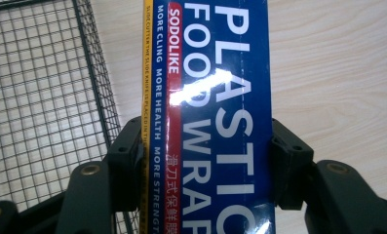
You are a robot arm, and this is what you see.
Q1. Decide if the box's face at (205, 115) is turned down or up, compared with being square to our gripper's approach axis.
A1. Up

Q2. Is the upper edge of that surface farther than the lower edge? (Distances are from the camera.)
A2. Yes

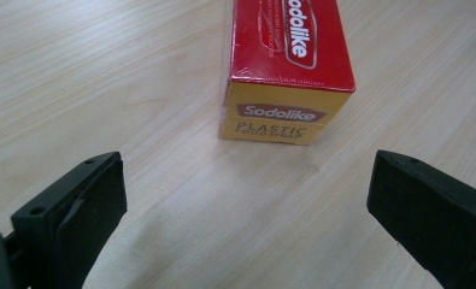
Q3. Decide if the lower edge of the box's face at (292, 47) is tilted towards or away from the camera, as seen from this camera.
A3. Towards the camera

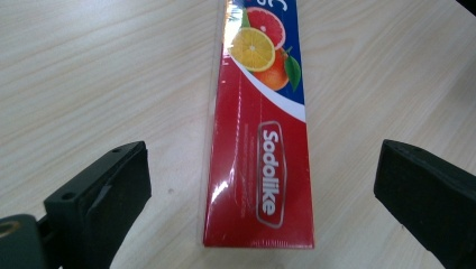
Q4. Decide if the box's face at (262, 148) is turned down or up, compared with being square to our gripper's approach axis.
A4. Up

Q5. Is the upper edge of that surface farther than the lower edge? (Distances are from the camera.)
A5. Yes

